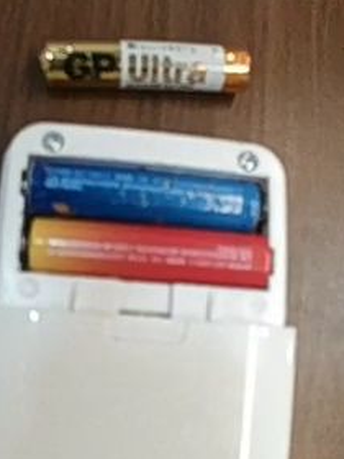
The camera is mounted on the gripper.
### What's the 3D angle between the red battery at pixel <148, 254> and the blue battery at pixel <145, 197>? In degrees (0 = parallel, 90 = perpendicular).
2°

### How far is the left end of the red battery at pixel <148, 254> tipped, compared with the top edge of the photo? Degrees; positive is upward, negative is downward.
5

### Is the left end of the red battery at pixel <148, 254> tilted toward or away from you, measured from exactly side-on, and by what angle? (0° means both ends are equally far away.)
Toward by 7°

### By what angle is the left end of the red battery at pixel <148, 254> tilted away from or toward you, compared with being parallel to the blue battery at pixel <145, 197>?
Away by 2°

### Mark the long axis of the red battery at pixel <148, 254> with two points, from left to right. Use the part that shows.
<26, 244> and <271, 265>

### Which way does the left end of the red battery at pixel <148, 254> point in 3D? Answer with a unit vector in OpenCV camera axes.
(-0.98, -0.09, -0.15)

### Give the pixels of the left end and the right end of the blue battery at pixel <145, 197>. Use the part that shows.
<25, 187> and <264, 210>

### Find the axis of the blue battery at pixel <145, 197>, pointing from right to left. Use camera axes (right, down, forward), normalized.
(-0.98, -0.09, -0.19)

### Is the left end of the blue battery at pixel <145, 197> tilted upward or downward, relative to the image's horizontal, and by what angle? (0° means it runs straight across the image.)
Up by 5°

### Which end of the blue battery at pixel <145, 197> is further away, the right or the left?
Right

